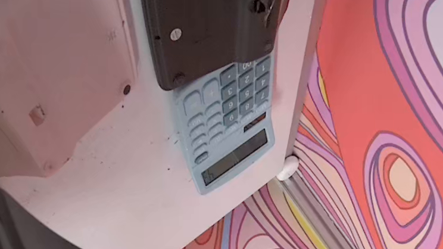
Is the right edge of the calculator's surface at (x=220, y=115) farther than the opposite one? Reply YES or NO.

YES

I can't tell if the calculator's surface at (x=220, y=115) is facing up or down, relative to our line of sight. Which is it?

Down.

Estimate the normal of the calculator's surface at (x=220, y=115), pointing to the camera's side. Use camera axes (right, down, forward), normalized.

[0.55, 0.61, -0.57]

